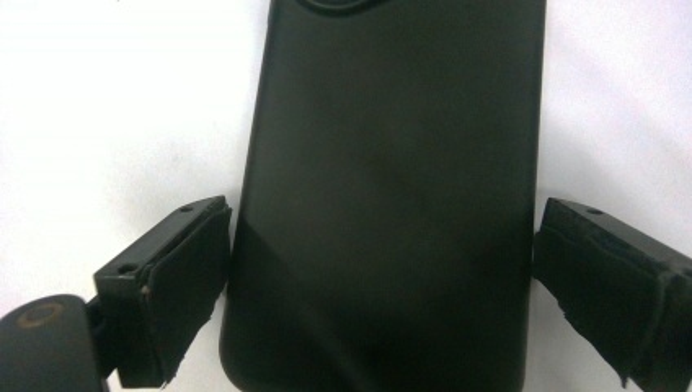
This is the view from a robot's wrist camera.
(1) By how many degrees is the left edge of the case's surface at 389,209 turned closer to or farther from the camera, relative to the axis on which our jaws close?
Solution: 3° farther
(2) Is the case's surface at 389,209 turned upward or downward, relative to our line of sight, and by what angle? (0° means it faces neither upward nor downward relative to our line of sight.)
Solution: 2° up
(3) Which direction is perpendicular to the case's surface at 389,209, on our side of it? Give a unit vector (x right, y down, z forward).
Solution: x=-0.04, y=-0.07, z=-1.00
